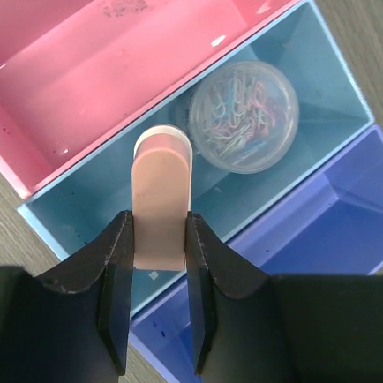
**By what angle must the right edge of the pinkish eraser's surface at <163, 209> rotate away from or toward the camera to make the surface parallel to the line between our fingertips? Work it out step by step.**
Normal (right, down, forward): x=0.08, y=0.46, z=-0.89
Line between the fingertips: x=1.00, y=0.01, z=0.07
Result: turn it toward the camera by 1°

